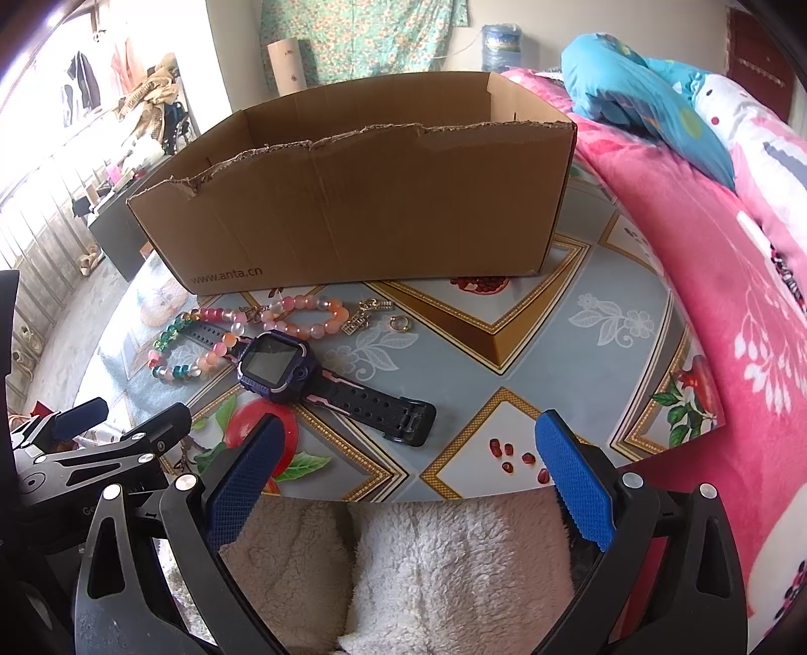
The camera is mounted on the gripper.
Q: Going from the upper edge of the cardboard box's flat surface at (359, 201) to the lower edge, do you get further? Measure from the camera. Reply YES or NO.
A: YES
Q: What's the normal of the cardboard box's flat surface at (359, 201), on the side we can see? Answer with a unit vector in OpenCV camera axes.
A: x=-0.03, y=0.83, z=-0.55
